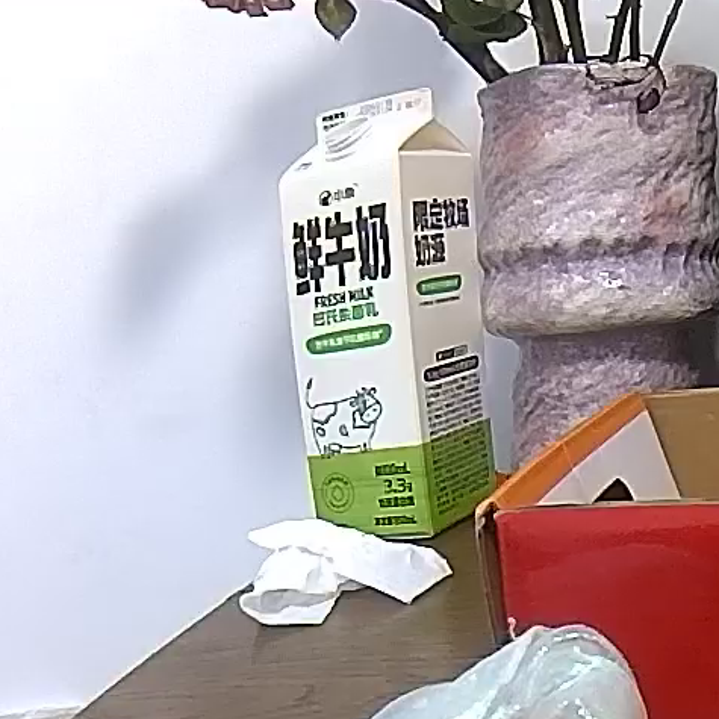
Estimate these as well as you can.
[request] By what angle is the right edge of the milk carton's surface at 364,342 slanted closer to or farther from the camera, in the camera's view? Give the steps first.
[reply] Normal (right, down, forward): [-0.55, 0.13, -0.83]
Result: closer by 33°
